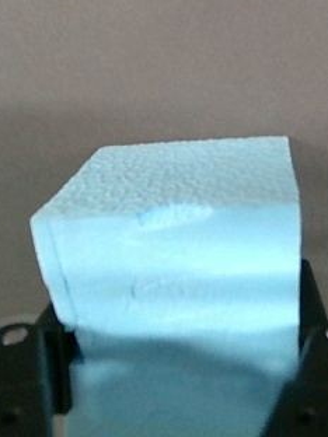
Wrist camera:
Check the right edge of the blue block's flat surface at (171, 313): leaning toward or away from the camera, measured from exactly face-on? Toward the camera.
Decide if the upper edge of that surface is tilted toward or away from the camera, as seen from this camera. Toward the camera.
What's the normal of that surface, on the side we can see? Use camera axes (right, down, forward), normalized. (-0.14, 0.41, -0.90)
